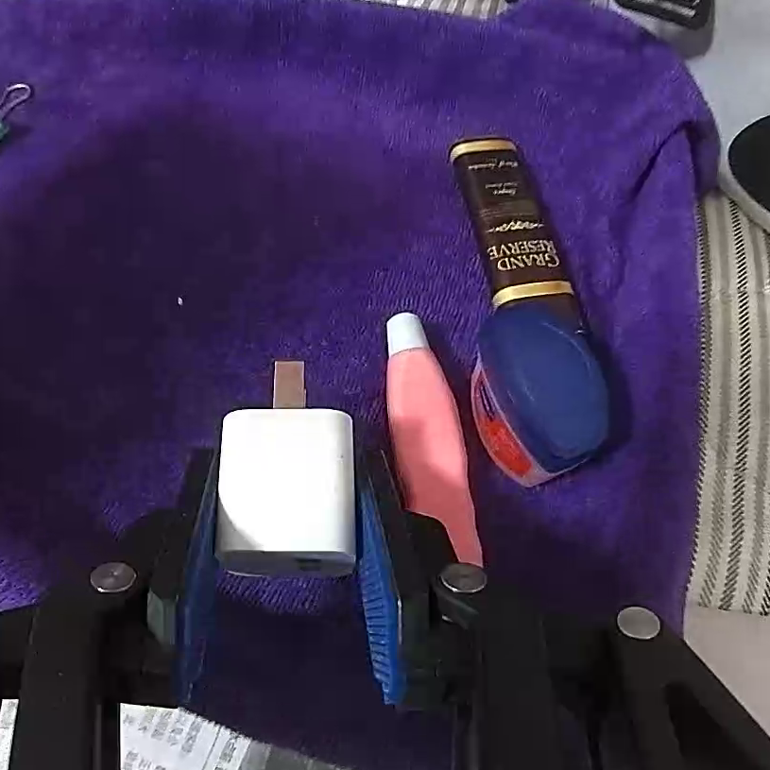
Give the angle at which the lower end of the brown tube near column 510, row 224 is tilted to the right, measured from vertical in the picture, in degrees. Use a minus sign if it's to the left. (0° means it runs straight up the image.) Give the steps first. Ends: lower column 538, row 316; upper column 477, row 134
Result: 19
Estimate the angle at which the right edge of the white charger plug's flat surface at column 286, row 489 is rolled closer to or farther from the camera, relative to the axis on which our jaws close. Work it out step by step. Normal (right, down, forward): x=0.07, y=-0.37, z=-0.93
Line between the fingertips: x=0.99, y=-0.01, z=0.17
Result: Closer to the camera by 5°.
